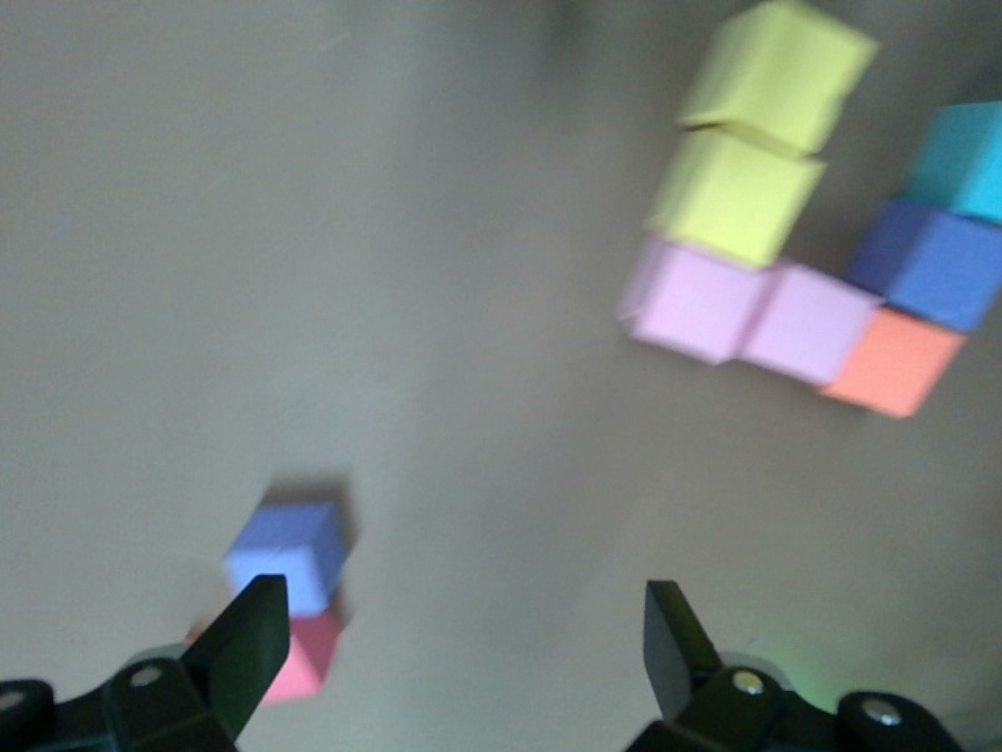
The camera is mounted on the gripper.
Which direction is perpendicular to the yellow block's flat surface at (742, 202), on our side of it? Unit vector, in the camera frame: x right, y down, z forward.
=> [-0.02, 0.33, -0.94]
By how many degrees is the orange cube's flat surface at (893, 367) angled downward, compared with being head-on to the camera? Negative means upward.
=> 25
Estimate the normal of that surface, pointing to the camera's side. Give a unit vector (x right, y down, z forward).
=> [-0.01, 0.38, -0.93]
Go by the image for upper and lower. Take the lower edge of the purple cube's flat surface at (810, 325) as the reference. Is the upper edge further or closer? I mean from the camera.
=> Closer.
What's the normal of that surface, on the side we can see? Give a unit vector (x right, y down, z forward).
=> [-0.01, 0.37, -0.93]
